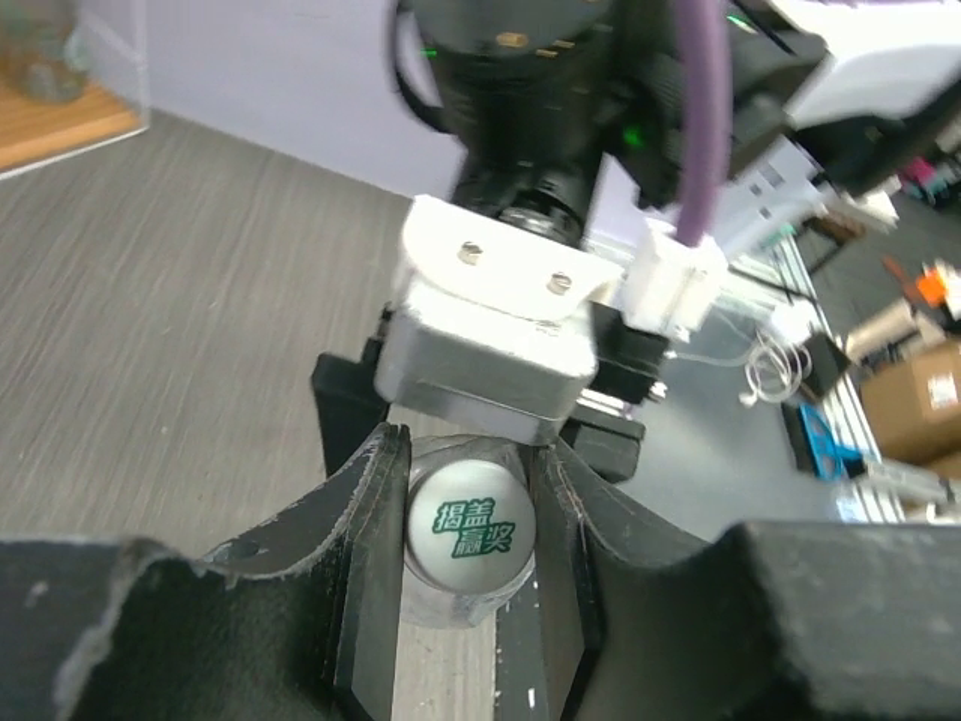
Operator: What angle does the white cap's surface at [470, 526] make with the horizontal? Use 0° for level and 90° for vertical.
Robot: 25 degrees
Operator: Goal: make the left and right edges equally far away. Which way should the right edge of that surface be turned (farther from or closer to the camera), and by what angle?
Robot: turn it 10 degrees closer to the camera
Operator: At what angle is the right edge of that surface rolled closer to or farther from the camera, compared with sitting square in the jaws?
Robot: 11 degrees farther
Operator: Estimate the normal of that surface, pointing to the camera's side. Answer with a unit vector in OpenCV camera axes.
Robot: [0.20, -0.21, -0.96]
